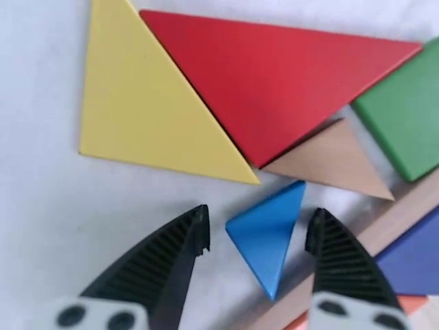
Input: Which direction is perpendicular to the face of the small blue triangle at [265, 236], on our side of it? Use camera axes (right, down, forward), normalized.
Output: [-0.09, 0.16, -0.98]
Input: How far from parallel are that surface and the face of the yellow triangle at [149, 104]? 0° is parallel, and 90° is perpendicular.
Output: 3°.
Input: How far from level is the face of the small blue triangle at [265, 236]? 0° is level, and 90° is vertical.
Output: 4°.
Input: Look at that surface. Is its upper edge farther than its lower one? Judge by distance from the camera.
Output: Nope.
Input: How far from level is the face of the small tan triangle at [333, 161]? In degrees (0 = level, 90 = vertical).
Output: 1°.
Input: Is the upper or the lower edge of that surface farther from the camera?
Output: The lower edge.
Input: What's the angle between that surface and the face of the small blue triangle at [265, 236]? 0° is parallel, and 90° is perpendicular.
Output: 5°.
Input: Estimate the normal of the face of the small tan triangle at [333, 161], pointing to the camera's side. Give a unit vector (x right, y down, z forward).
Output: [-0.10, 0.24, -0.97]
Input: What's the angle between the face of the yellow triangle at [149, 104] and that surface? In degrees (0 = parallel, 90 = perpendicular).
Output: 1°.
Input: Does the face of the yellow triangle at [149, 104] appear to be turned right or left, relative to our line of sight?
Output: Left.
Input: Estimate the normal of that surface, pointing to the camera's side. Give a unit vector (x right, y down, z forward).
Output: [-0.09, 0.22, -0.97]
